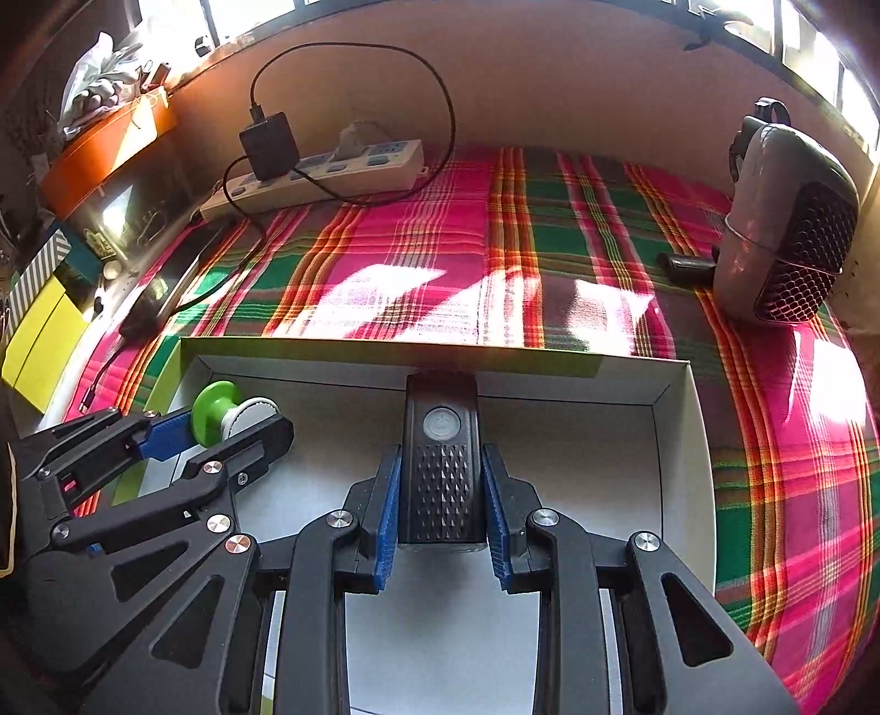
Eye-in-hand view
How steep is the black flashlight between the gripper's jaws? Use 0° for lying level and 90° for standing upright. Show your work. Ends: upper (441, 370); lower (441, 545)
Axis, lower to upper (right, down, forward): (0.00, -0.81, 0.59)
Up: (-0.10, -0.58, -0.81)
Result: 0 degrees
